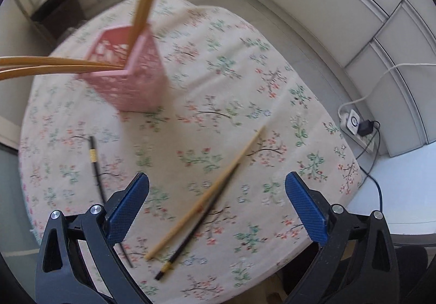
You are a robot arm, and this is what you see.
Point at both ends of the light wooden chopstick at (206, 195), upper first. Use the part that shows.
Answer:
(263, 126) and (146, 259)
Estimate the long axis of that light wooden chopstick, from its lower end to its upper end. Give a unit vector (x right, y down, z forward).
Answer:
(0.64, -0.75, 0.17)
